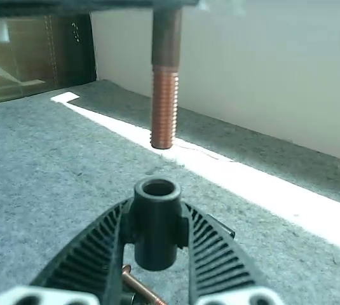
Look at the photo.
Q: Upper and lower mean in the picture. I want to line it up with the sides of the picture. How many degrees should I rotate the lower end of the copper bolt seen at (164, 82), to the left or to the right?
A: turn it 3° right
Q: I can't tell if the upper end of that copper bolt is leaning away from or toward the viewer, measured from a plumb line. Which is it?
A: away
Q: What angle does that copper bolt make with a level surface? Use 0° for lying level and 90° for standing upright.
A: 80°
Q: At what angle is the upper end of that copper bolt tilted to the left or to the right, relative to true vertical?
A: 3° right
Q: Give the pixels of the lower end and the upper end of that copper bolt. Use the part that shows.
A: (161, 148) and (168, 7)
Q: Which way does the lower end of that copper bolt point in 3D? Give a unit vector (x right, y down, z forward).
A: (-0.06, 0.94, 0.35)
